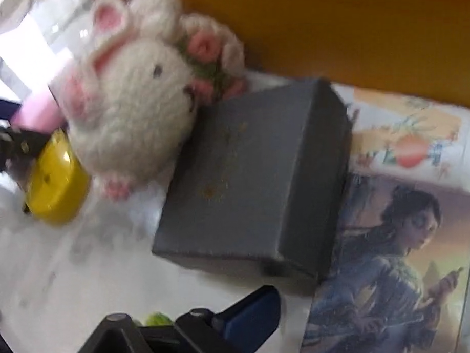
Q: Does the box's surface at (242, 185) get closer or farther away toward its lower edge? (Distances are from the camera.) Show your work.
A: Normal (right, down, forward): [-0.60, -0.44, -0.67]
Result: closer
